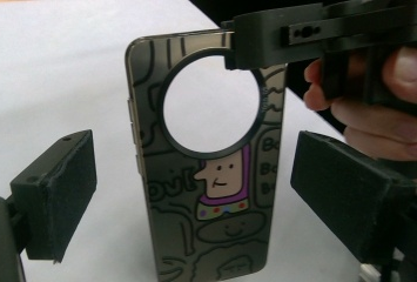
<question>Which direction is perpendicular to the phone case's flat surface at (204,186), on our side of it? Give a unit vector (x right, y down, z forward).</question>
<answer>[0.30, 0.36, -0.88]</answer>
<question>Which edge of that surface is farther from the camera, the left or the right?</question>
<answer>Right</answer>
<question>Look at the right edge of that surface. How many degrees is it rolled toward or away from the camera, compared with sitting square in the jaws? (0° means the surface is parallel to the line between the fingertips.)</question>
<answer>Away by 9°</answer>
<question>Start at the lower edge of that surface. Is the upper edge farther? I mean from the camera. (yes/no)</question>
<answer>No</answer>
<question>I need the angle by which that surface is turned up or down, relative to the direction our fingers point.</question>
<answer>Down by 4°</answer>
